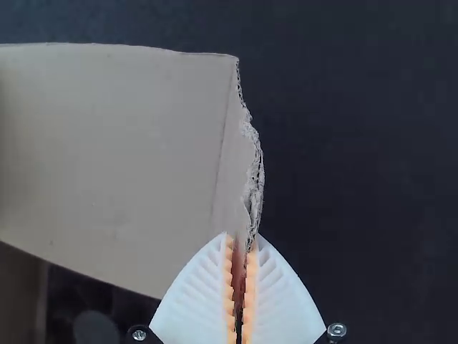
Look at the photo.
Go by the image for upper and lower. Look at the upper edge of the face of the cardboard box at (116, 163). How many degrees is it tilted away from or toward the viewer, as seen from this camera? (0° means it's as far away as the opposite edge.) Away by 1°.
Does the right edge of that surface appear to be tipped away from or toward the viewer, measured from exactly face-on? Toward.
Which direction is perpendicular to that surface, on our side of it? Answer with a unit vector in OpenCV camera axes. [-0.18, 0.00, -0.98]
